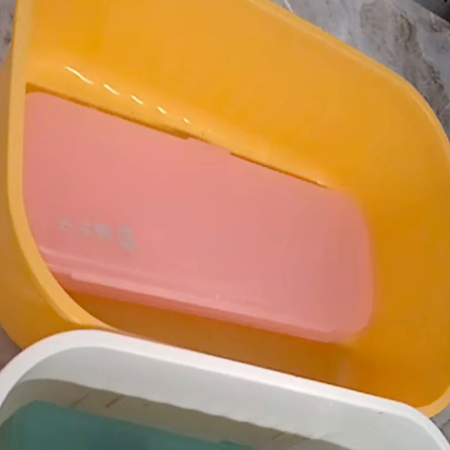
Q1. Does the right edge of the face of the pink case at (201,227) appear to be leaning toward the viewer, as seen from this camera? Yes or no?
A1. no

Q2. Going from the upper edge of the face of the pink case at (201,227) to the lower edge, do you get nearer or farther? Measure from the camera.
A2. nearer

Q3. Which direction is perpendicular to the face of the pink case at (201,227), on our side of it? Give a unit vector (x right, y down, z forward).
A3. (0.63, -0.38, -0.67)

